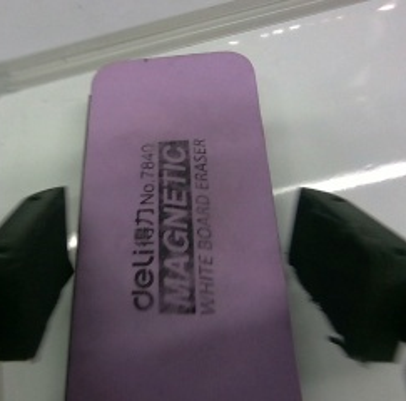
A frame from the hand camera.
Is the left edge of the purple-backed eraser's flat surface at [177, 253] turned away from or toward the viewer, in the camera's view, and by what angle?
0 deg.

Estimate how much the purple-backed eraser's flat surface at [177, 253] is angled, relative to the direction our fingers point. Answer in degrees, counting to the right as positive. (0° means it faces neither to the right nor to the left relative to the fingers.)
-6

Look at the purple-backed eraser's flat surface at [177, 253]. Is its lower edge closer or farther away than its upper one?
Closer.

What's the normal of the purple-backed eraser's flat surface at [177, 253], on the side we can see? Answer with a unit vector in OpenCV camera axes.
[0.06, -0.32, -0.95]

